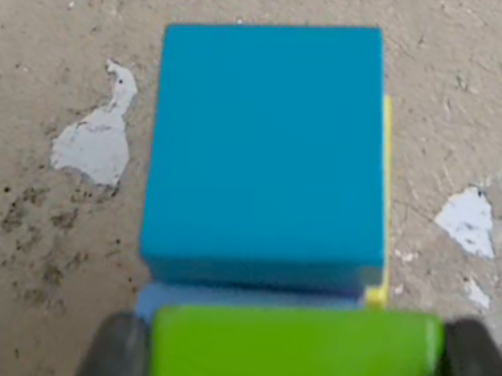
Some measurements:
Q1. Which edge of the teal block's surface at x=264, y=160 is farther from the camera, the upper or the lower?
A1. Upper.

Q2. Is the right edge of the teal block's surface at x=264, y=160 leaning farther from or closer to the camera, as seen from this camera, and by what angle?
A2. Closer by 5°.

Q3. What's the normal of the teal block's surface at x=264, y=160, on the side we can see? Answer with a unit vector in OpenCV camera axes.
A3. [-0.10, -0.26, -0.96]

